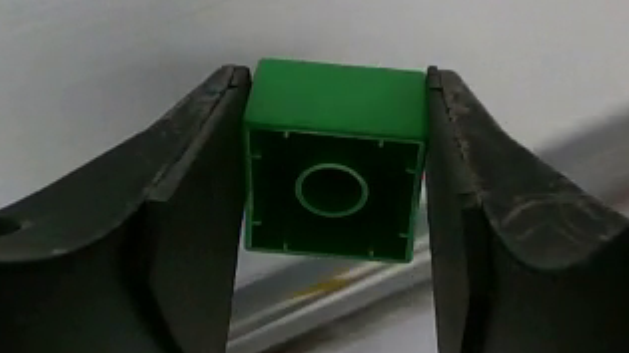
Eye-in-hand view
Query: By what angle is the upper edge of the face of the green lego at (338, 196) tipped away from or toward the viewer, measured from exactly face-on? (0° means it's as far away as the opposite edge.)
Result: 44 degrees toward the viewer.
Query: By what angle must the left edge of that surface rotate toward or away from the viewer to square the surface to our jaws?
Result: Turn it 2 degrees toward the viewer.
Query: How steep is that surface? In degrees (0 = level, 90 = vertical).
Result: 24 degrees.
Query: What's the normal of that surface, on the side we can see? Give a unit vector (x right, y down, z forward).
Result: x=-0.10, y=0.68, z=-0.73
